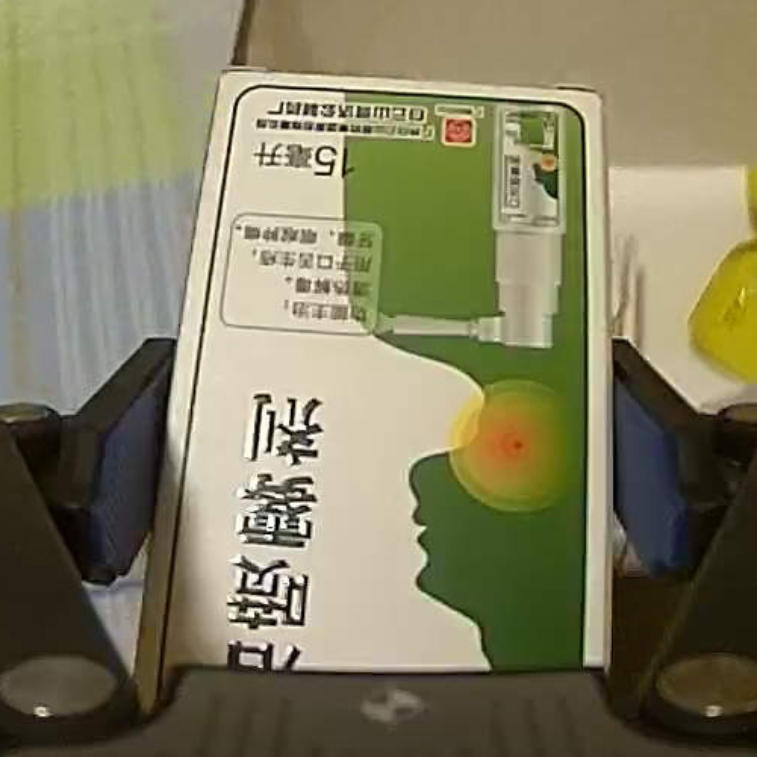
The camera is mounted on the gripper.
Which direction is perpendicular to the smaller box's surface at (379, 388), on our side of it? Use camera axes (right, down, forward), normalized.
[0.00, -0.27, -0.96]
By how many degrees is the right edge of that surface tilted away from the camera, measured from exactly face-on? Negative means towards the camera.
0
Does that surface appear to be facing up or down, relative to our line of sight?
Up
